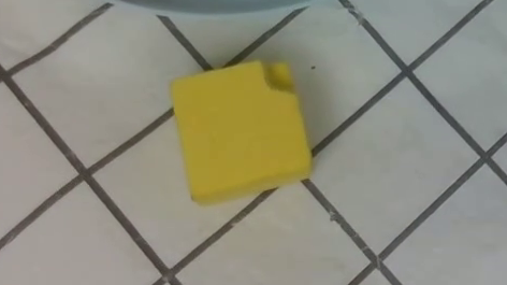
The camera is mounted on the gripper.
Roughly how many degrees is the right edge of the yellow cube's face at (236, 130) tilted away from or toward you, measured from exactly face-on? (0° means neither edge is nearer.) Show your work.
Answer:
Normal (right, down, forward): x=-0.04, y=-0.10, z=-0.99
Result: 3° toward
